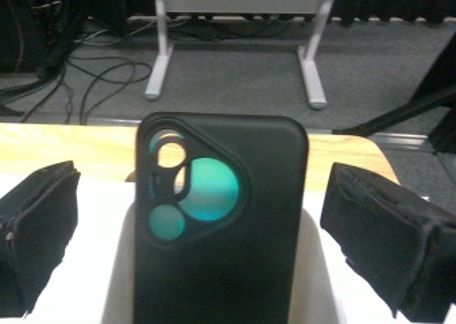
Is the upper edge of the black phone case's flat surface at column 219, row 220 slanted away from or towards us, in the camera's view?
Towards.
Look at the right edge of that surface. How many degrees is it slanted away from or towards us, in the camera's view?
0°.
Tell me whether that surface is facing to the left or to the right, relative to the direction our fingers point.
Left.
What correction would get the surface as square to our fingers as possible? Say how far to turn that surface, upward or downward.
Turn it down by 9°.
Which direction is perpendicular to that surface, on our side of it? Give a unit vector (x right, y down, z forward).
[0.03, 0.15, -0.99]
